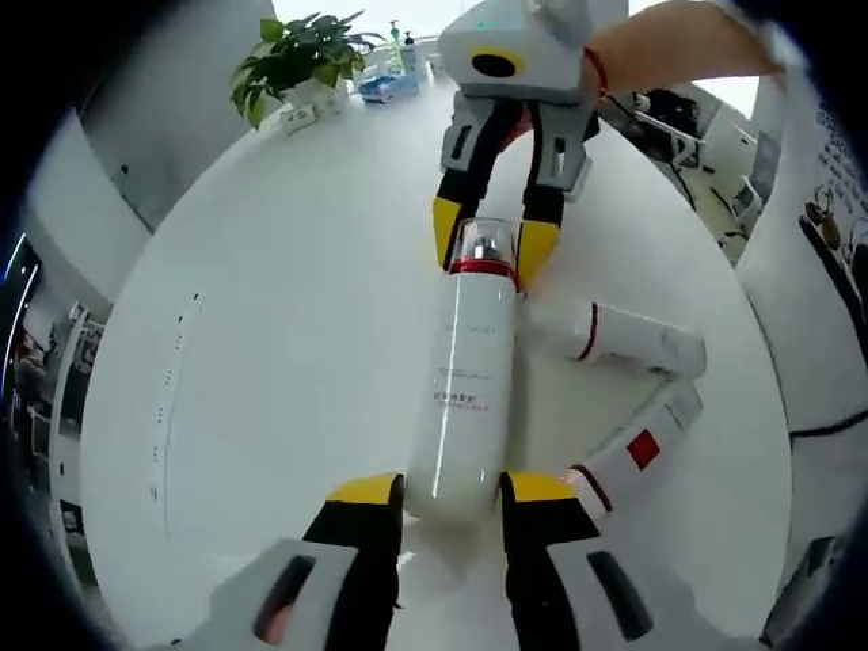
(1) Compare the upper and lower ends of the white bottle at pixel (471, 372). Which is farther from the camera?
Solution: Upper.
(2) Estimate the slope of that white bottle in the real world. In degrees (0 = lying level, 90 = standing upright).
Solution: 0°.
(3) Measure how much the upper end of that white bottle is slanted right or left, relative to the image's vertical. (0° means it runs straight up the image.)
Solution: 8° right.
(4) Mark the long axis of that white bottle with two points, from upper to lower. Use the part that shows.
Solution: (489, 219) and (448, 523)
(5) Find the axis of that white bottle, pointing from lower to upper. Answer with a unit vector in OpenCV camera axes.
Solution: (0.18, -0.87, 0.47)
